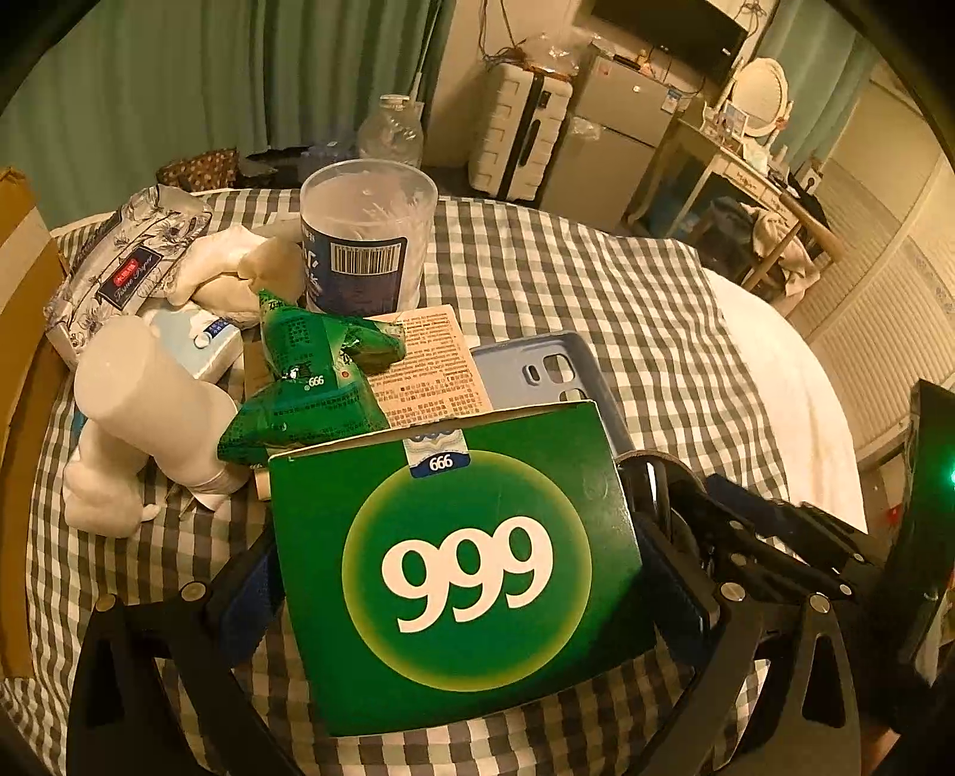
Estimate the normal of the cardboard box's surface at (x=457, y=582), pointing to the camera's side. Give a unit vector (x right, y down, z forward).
(0.16, -0.42, -0.90)
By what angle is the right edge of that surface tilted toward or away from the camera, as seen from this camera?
6 degrees away from the camera
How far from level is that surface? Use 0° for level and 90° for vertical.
6 degrees
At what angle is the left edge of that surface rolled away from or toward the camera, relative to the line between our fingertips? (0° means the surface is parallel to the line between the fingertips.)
6 degrees toward the camera
